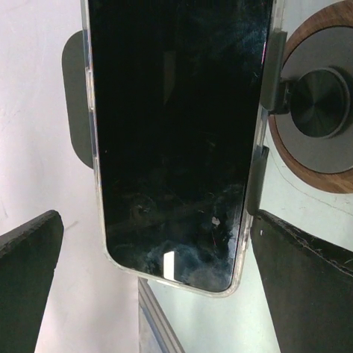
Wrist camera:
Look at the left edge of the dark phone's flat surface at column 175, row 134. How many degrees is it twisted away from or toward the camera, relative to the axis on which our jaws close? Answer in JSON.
{"direction": "away", "degrees": 22}
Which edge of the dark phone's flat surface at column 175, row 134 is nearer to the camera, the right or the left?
Right.
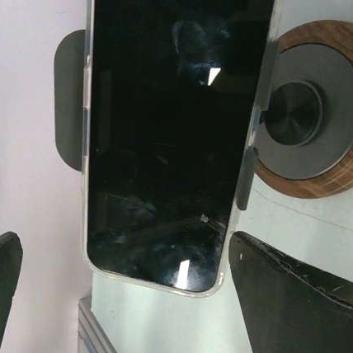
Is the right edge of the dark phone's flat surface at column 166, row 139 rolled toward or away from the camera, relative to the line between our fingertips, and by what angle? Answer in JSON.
{"direction": "toward", "degrees": 16}
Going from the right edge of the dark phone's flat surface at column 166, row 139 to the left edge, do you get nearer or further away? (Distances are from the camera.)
Further away.
